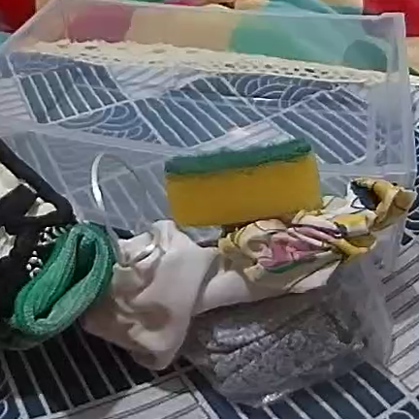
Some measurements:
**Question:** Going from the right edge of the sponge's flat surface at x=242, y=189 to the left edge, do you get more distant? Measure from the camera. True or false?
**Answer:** true

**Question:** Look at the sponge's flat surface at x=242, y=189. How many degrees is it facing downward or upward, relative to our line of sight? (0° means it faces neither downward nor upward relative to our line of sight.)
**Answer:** downward by 14 degrees

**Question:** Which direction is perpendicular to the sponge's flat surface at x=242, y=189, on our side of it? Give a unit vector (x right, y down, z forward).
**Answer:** x=-0.21, y=0.27, z=-0.94

